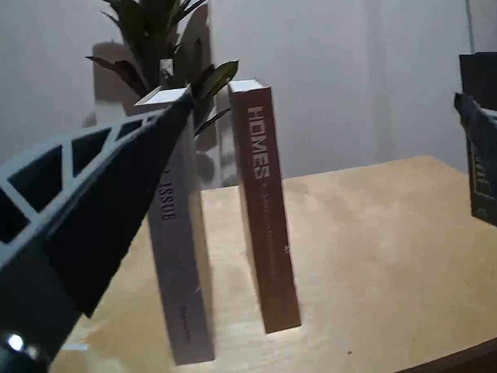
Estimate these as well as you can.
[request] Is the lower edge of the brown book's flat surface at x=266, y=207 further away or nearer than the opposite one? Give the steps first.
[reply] Normal (right, down, forward): [0.08, 0.32, -0.94]
Result: Further away
